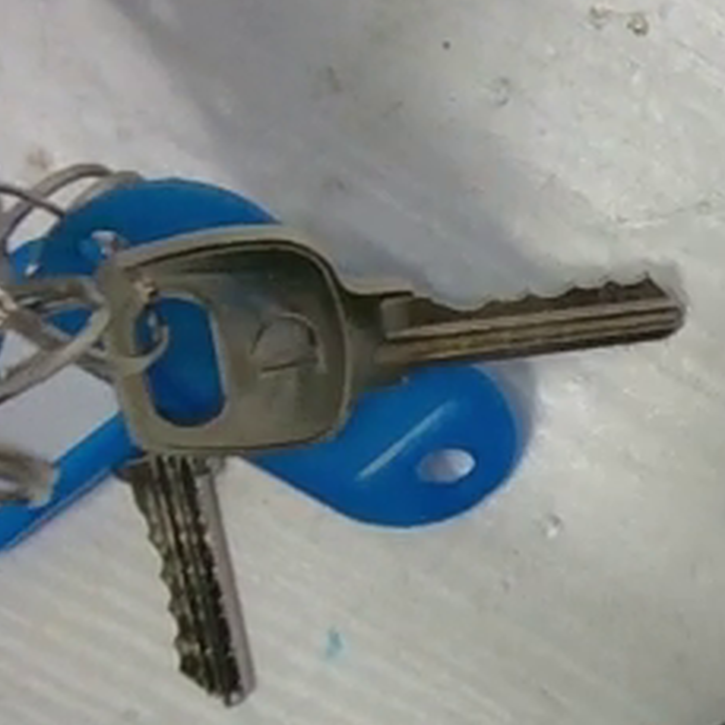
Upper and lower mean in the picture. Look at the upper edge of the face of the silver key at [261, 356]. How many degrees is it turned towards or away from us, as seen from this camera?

towards us by 30 degrees

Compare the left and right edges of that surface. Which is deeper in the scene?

the right edge

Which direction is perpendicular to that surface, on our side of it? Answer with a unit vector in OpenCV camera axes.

(0.24, 0.49, -0.84)

